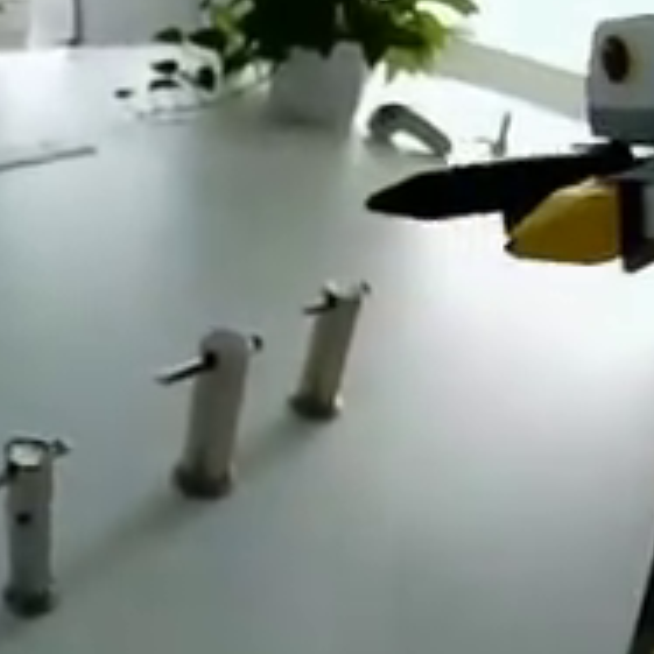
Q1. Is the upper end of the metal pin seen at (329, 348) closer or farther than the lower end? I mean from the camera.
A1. Closer

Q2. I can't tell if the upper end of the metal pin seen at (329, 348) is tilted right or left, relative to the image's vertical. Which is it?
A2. Right

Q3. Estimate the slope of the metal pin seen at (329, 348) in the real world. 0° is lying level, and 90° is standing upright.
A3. 89 deg

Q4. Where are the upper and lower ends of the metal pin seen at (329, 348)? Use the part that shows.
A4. (344, 278) and (312, 418)

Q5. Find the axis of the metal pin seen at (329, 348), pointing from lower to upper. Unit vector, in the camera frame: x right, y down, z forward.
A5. [0.19, -0.88, -0.43]

